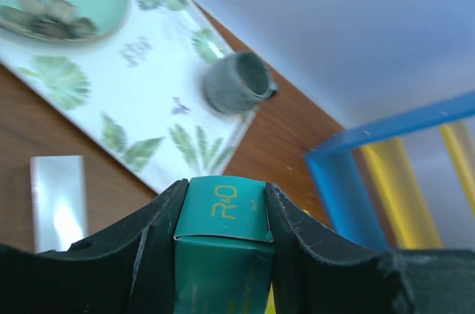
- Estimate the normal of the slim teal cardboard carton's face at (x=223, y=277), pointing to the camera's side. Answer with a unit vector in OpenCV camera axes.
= [-0.03, 0.31, -0.95]
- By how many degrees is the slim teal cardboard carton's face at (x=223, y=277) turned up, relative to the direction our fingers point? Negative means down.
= 34
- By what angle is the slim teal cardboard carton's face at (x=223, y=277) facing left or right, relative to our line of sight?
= 5° left
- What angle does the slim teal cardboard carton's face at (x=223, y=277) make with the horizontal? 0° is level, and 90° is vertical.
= 52°
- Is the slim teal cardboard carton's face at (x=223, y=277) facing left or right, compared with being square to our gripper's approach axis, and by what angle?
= 2° left
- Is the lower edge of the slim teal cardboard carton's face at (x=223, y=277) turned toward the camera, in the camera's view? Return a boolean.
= false
